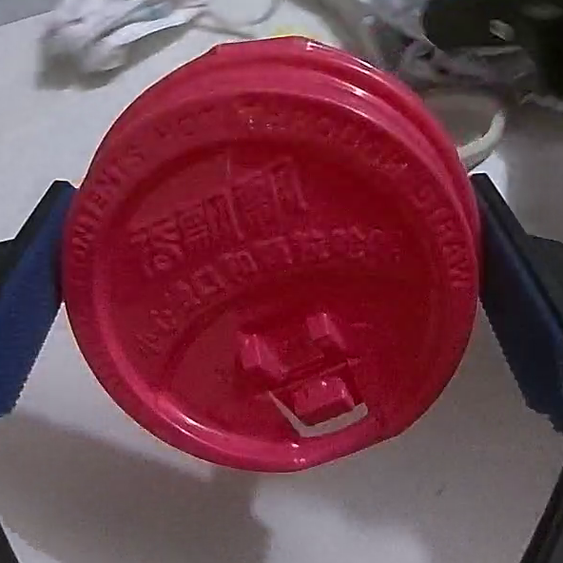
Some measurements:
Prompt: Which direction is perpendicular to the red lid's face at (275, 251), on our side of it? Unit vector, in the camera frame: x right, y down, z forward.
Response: [0.00, 0.41, -0.91]

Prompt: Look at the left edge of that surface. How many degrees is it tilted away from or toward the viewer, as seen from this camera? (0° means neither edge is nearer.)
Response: 1 deg away.

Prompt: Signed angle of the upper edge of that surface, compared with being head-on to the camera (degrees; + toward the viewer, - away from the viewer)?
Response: 21

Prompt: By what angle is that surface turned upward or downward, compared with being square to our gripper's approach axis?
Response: 15 deg up.

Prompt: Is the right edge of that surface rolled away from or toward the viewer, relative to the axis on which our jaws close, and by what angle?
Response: 3 deg toward.

